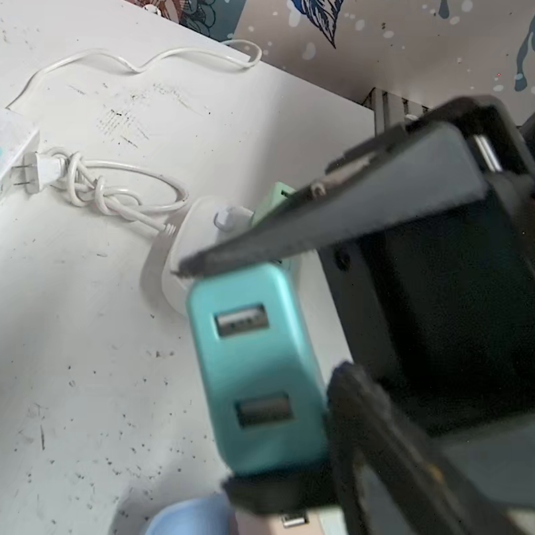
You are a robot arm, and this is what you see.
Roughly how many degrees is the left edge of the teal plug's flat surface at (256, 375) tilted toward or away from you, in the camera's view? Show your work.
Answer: Normal (right, down, forward): [-0.05, -0.04, -1.00]
Result: away from me by 4°
